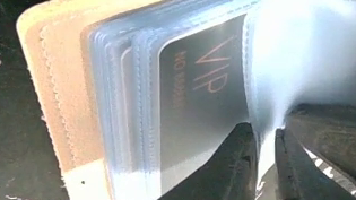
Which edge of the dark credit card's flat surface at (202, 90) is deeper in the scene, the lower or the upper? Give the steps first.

Normal (right, down, forward): [0.45, 0.69, -0.57]
Result: The lower edge.

